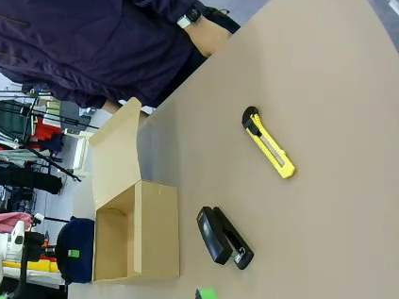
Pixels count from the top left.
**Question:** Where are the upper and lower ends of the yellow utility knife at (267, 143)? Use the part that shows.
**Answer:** (242, 112) and (291, 175)

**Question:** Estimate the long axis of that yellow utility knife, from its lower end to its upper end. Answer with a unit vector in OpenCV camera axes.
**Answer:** [-0.37, -0.63, 0.68]

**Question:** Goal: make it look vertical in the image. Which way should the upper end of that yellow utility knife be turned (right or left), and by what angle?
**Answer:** Turn it right by 38 deg

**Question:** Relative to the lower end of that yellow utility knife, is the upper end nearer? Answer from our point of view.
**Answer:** No

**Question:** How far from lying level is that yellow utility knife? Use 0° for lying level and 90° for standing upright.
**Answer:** 2 deg

